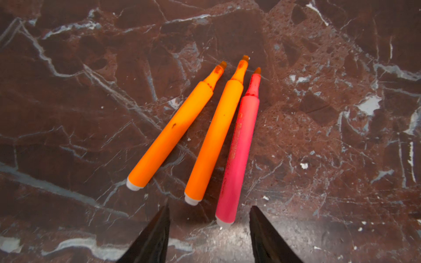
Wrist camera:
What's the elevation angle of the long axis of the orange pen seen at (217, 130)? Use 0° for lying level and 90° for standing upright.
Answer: 1 degree
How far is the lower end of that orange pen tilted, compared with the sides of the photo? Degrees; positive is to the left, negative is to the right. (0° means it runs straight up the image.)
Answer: 21
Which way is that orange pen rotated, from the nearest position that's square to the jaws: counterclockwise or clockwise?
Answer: clockwise
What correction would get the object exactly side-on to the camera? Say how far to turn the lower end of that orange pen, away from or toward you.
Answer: turn it away from me by 6 degrees
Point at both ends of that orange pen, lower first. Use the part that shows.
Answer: (189, 204) and (246, 55)
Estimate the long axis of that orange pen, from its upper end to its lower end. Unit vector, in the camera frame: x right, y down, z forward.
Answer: (-0.38, 0.92, -0.06)
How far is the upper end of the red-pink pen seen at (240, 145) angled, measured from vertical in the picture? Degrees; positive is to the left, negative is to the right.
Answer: -13
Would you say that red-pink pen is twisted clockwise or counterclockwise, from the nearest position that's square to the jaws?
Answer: clockwise
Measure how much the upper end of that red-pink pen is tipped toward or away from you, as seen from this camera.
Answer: away from me by 3 degrees
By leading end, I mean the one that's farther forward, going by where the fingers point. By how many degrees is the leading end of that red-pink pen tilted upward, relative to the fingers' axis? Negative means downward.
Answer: 59
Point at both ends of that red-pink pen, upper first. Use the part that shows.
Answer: (258, 67) and (222, 227)
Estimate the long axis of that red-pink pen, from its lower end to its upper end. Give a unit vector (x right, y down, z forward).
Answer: (0.25, -0.97, 0.08)
